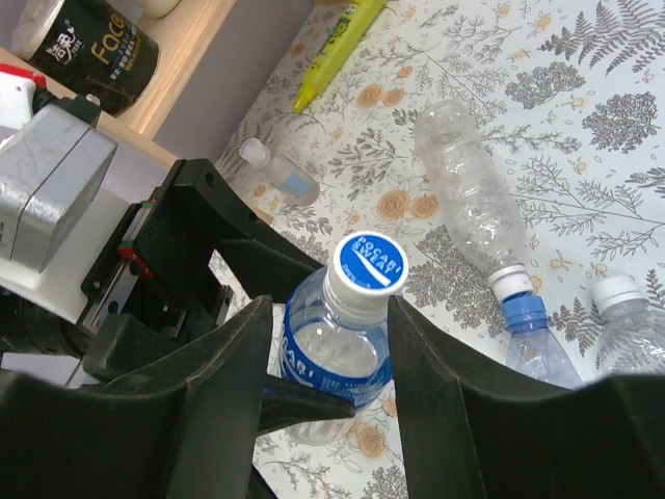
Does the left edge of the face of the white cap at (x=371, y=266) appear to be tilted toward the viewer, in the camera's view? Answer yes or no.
yes
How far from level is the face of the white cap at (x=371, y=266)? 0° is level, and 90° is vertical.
44 degrees
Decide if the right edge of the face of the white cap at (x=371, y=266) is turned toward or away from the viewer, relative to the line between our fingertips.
away from the viewer
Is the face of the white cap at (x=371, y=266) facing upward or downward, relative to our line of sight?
upward
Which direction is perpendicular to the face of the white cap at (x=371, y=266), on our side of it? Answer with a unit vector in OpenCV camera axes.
[0.18, -0.53, -0.83]
